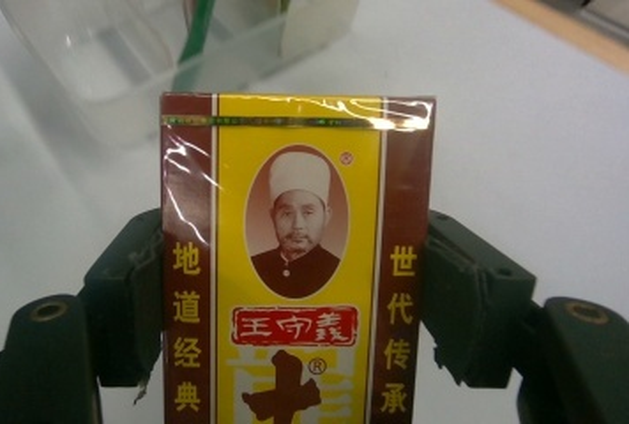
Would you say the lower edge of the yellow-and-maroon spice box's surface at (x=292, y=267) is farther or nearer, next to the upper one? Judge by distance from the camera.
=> farther
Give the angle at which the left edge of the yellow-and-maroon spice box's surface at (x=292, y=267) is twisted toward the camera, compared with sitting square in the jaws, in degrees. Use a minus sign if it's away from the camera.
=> 0
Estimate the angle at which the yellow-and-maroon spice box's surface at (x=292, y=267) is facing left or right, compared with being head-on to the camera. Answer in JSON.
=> {"direction": "right", "degrees": 6}
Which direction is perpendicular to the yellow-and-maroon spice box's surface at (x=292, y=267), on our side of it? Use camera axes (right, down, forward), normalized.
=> [0.16, 0.11, -0.98]
